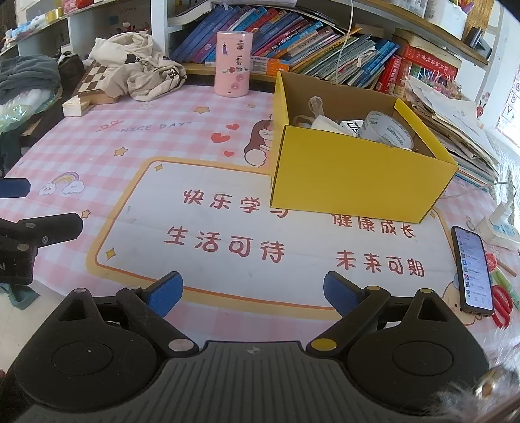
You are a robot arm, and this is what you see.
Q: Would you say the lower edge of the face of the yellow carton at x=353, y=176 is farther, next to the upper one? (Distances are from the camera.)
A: yes
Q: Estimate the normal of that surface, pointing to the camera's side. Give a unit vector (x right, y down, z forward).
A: x=-0.04, y=0.76, z=-0.65
